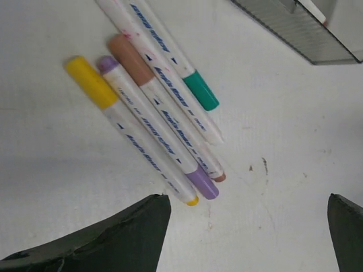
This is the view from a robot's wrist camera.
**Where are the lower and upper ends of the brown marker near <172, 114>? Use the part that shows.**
<222, 181> and <113, 36>

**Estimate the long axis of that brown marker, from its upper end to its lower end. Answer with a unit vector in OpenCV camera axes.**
[0.57, 0.76, 0.32]

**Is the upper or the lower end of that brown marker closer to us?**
Upper.

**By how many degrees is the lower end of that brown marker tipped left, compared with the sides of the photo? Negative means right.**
-37

